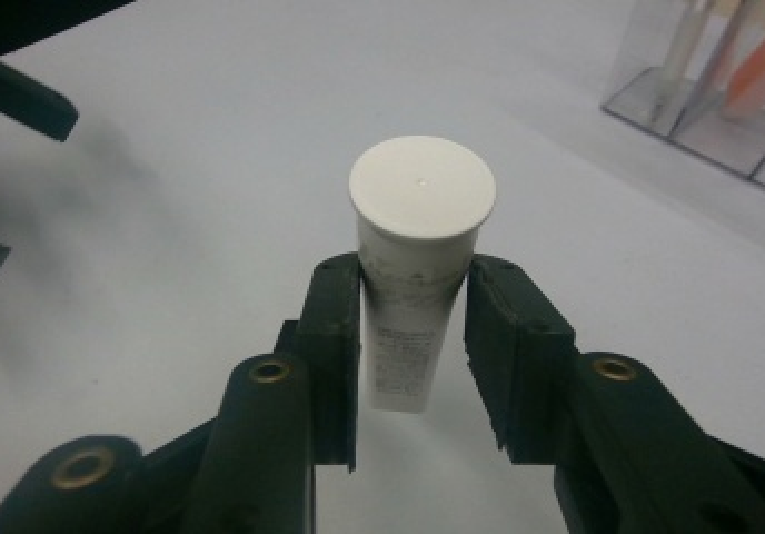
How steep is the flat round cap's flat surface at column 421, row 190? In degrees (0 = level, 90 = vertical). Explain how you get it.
Normal (right, down, forward): [0.01, -0.54, -0.84]
Up: [-0.06, -0.57, -0.82]
Result: 4°.
